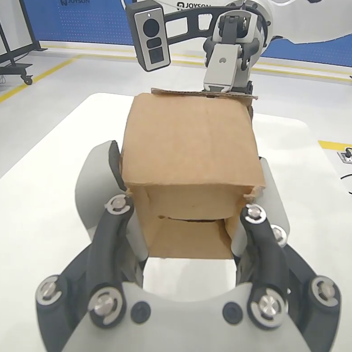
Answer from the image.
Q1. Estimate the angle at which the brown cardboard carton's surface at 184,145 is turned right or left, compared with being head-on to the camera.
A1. 0°

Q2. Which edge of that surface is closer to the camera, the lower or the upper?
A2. the lower edge

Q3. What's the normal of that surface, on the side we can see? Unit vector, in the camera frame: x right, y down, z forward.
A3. (-0.03, -0.46, -0.89)

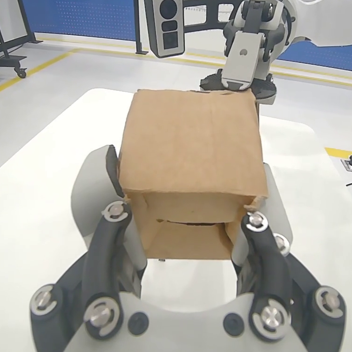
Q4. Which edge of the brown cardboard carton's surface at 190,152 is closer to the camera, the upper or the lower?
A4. the lower edge

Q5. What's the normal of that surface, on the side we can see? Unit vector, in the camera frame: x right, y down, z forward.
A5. (0.03, -0.57, -0.82)

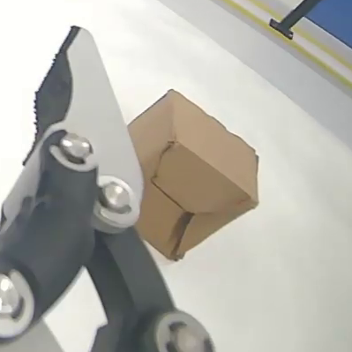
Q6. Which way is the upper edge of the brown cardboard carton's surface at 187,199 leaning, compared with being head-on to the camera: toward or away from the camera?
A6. toward the camera

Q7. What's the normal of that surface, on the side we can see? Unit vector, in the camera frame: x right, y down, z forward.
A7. (-0.08, 0.54, -0.84)

